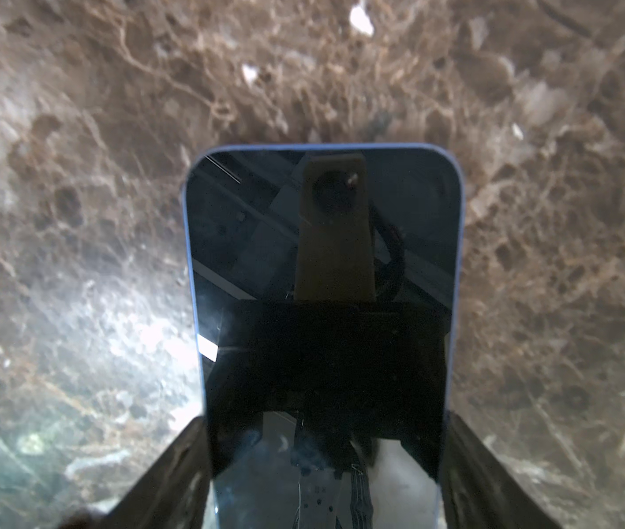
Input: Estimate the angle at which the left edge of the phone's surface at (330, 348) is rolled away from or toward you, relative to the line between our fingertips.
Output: 1° away
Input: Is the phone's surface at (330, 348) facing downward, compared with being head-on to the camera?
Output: yes
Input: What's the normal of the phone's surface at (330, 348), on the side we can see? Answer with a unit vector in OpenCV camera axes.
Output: x=-0.05, y=0.15, z=-0.99
